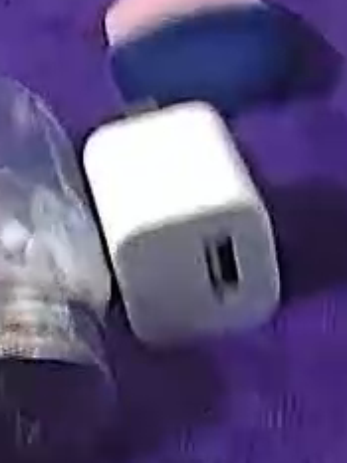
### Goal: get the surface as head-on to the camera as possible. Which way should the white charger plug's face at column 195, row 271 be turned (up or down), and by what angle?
turn it up by 38 degrees

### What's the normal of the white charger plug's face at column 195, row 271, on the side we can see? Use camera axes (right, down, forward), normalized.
(0.19, 0.58, -0.79)

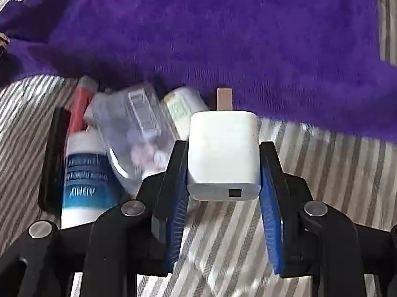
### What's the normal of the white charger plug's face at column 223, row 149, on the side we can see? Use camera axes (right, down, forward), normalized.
(-0.18, -0.39, -0.90)

